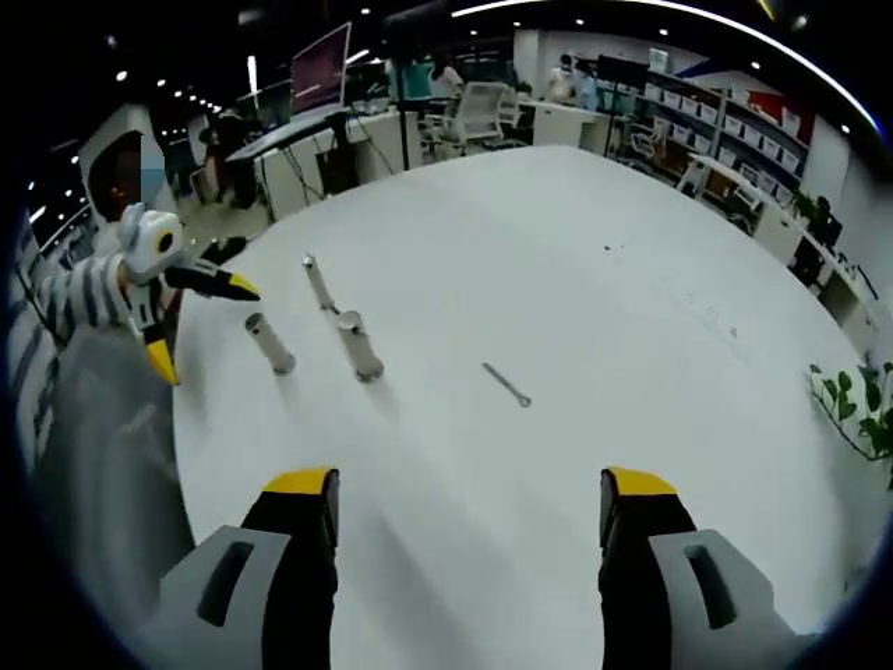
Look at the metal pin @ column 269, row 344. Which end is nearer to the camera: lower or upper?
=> Upper
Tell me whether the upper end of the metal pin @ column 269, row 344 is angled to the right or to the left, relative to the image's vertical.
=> Left
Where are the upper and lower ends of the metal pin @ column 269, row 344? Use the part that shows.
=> column 250, row 315 and column 290, row 372
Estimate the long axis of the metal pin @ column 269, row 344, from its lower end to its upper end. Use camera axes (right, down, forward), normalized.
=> [-0.05, -0.65, -0.76]
